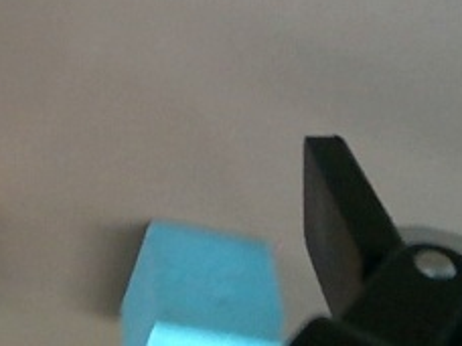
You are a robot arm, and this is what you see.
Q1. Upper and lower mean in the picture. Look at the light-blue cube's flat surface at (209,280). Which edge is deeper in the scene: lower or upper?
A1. upper

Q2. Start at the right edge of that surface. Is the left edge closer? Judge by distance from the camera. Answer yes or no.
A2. yes

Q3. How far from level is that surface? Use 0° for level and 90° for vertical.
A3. 88 deg

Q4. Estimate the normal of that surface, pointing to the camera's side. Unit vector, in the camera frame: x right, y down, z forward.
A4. [0.32, -0.71, -0.63]

